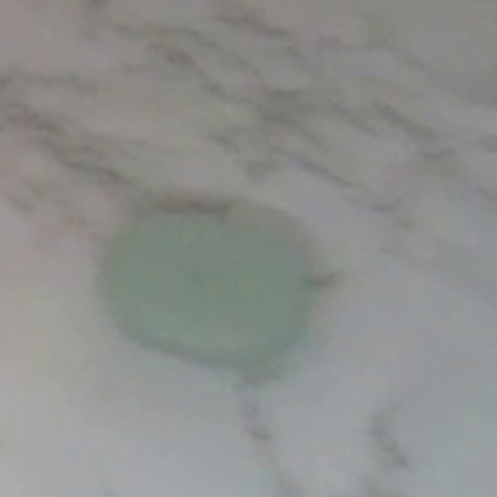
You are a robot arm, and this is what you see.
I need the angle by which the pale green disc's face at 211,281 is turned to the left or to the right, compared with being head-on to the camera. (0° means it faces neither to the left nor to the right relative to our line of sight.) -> To the left by 7 deg.
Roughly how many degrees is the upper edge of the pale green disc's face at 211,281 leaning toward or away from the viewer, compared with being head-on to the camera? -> Away from the viewer by 21 deg.
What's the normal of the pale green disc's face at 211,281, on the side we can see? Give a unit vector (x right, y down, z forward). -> [-0.09, -0.38, -0.92]
